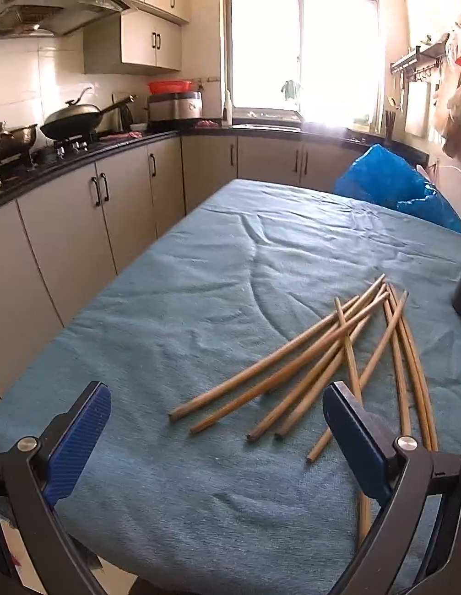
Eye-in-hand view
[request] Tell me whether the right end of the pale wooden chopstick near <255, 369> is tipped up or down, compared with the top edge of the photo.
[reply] up
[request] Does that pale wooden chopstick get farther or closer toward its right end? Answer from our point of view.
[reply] farther
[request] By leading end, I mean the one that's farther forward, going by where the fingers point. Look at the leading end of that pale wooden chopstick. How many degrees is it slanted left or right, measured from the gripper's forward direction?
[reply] right by 58°
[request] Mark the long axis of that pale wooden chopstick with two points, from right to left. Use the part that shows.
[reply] <336, 314> and <170, 418>
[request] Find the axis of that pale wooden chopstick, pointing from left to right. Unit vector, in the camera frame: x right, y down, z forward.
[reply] x=0.79, y=-0.36, z=0.50
